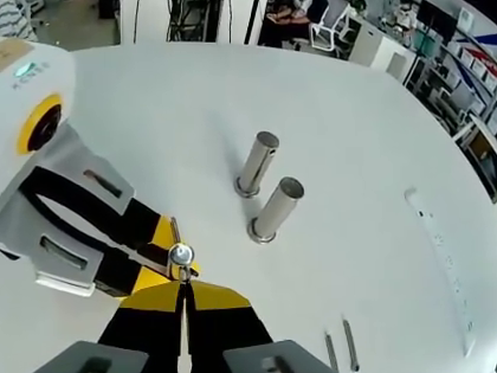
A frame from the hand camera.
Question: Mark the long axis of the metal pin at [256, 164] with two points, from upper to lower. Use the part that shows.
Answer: [270, 133] and [241, 196]

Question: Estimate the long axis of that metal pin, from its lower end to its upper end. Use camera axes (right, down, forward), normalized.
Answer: (0.31, -0.61, -0.73)

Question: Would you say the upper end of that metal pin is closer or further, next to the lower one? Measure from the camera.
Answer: closer

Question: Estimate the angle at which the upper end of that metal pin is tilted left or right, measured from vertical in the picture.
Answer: right by 25°

